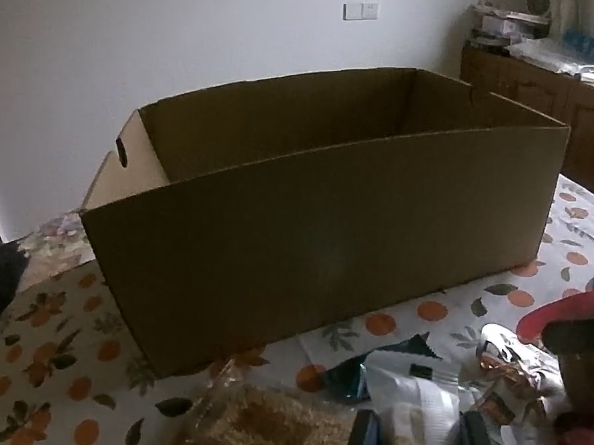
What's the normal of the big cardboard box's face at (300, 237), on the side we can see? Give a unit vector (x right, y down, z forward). [0.27, 0.49, -0.83]
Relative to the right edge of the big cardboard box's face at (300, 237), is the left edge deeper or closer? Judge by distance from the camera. Closer.
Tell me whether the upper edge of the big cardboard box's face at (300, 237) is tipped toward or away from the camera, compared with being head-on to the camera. Toward the camera.
